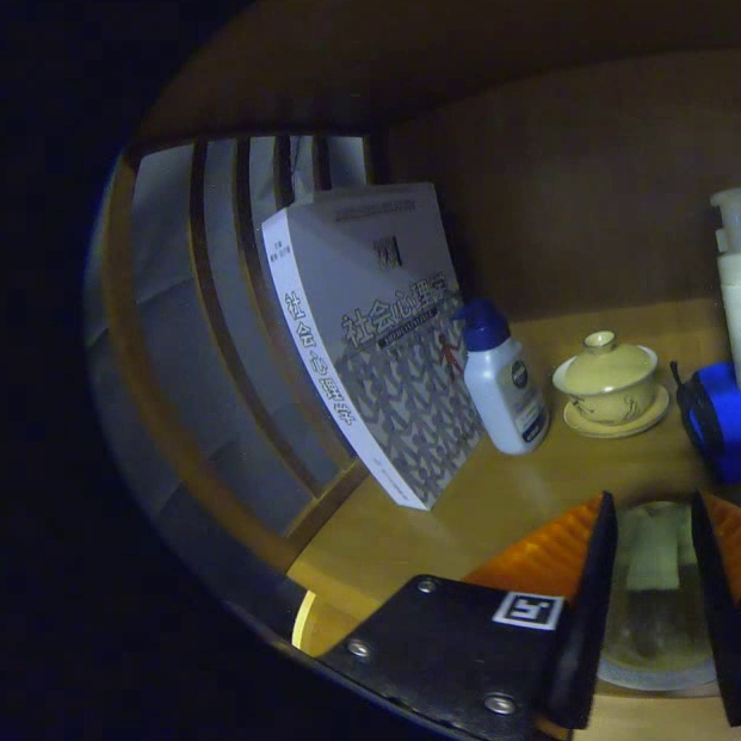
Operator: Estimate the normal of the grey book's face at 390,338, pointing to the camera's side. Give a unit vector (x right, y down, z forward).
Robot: [0.64, -0.07, -0.77]
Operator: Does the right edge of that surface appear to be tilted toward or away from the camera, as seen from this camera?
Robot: Away
